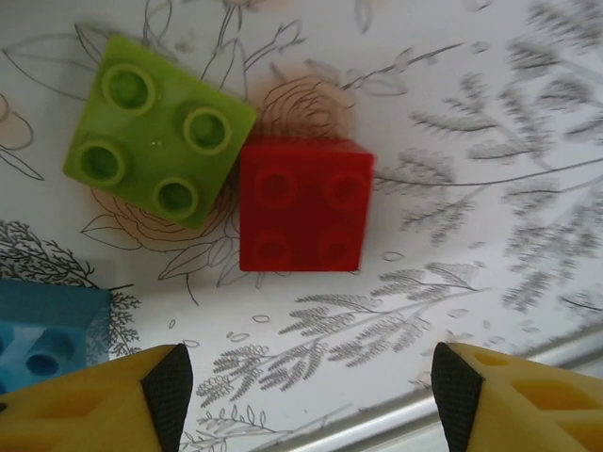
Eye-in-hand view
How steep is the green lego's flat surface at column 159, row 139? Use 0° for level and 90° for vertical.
2 deg
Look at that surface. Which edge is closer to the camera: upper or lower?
The upper edge
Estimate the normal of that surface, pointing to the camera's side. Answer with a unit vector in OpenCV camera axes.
(0.14, 0.36, -0.92)
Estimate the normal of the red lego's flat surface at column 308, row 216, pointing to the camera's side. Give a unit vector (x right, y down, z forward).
(0.14, 0.38, -0.91)
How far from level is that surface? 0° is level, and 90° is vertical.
1 deg
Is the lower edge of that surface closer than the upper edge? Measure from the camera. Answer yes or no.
No
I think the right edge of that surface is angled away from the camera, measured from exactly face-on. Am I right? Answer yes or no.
Yes
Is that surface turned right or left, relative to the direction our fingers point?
Right
